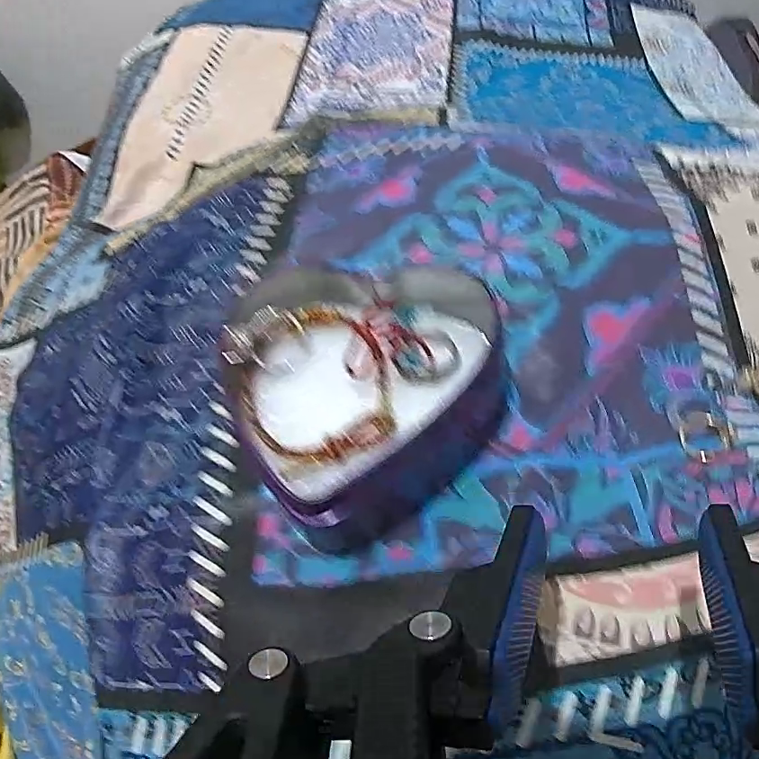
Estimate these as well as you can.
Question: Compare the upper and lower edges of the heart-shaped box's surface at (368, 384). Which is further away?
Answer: the upper edge

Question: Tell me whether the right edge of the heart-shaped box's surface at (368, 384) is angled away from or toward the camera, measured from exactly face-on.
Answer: toward the camera

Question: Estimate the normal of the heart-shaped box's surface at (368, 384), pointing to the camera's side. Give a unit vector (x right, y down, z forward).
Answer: [-0.24, -0.65, -0.72]

